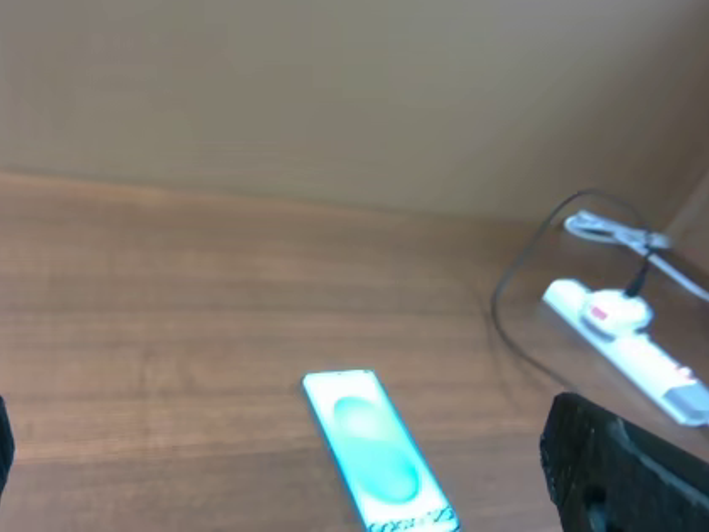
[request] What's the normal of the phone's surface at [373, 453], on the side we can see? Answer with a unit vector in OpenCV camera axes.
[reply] [0.30, -0.81, -0.51]
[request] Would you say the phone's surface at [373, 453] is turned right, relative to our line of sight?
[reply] yes
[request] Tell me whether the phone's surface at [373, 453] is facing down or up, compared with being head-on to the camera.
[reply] up
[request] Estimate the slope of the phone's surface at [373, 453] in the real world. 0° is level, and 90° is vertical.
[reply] 1°
